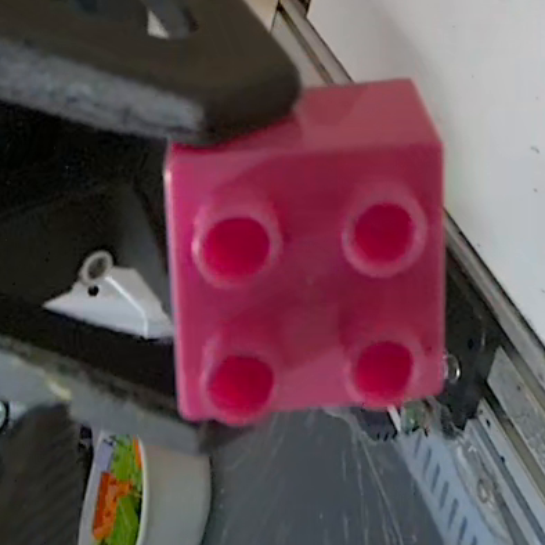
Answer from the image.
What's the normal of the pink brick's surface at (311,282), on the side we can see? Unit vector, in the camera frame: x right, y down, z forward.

[0.05, 0.51, -0.86]

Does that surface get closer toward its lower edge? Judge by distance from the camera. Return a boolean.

false

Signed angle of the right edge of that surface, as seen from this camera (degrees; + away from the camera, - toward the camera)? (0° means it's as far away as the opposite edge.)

6

